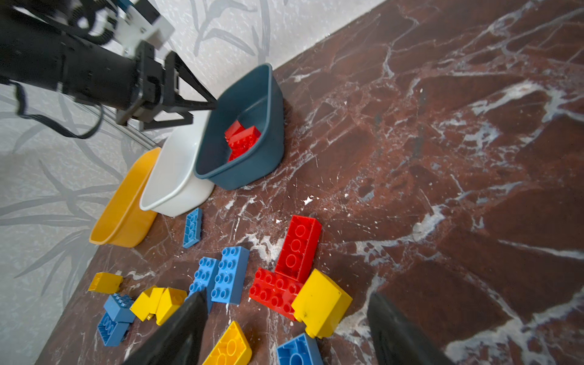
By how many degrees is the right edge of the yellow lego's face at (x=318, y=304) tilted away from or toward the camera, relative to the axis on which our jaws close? 32° toward
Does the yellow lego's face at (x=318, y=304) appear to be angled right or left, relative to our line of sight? Left
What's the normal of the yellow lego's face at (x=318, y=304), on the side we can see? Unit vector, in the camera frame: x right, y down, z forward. [-0.50, -0.52, -0.69]
